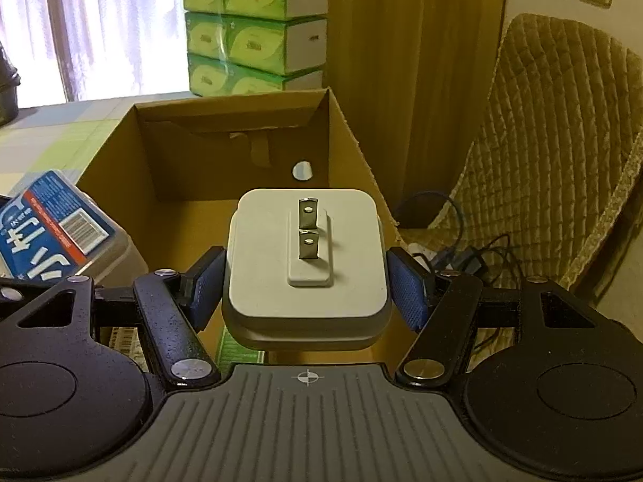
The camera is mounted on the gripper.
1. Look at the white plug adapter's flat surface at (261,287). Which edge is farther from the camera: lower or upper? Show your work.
Normal (right, down, forward): x=0.06, y=-0.54, z=-0.84
Result: upper
